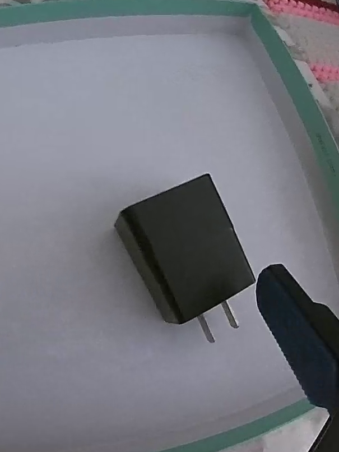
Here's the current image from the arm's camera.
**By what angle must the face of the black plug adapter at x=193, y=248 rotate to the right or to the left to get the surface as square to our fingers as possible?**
turn it 7 degrees to the left

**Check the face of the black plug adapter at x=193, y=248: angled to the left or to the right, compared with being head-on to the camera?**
to the right

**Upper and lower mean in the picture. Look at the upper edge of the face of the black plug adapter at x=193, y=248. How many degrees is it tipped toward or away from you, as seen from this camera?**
8 degrees away from me

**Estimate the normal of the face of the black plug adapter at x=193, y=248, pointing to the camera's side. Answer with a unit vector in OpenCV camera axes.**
(0.25, -0.18, -0.95)

